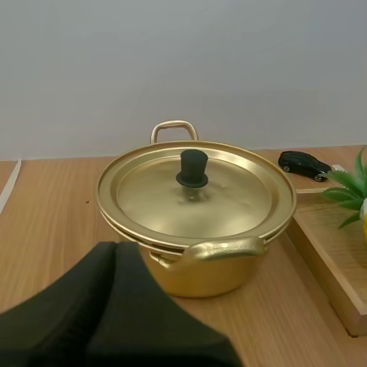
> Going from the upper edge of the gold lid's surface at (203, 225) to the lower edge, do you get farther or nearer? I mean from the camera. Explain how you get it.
Normal (right, down, forward): x=0.03, y=-0.85, z=-0.52
Result: Nearer.
